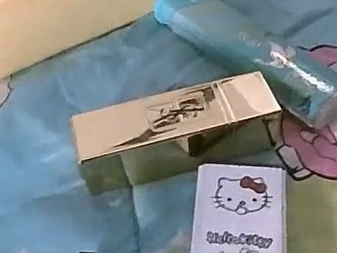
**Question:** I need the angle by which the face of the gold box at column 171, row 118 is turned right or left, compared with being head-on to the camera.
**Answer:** 3 deg left

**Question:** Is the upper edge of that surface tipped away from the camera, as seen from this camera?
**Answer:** Yes

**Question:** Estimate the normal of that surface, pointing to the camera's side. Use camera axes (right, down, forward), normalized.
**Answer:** [-0.05, -0.58, -0.81]

